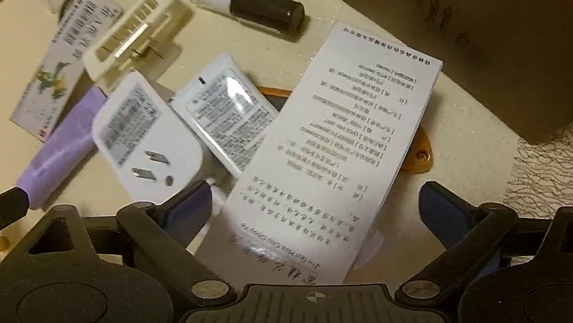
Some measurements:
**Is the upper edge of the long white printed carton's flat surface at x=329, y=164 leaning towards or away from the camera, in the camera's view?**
Away.

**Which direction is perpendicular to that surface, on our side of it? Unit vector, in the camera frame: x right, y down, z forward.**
[-0.13, -0.29, -0.95]

